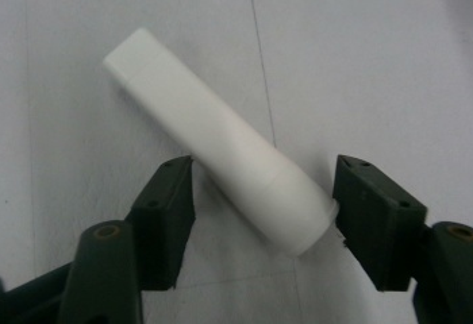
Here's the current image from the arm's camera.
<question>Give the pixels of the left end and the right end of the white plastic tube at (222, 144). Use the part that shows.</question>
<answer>(120, 43) and (317, 239)</answer>
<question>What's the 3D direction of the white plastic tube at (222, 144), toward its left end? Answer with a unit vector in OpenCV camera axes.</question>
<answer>(-0.71, -0.71, 0.06)</answer>
